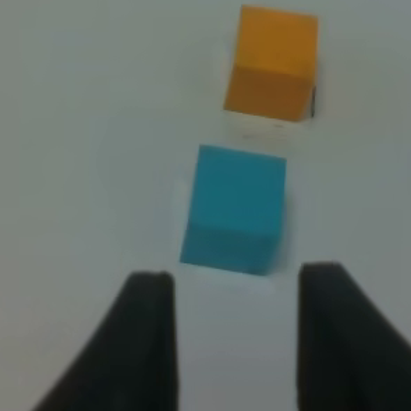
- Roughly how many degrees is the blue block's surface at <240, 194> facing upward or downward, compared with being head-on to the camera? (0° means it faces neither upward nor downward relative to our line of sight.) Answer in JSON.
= {"direction": "up", "degrees": 26}
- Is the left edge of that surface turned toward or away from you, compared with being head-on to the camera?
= Toward.
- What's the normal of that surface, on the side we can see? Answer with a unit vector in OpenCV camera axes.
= [0.10, -0.42, -0.90]
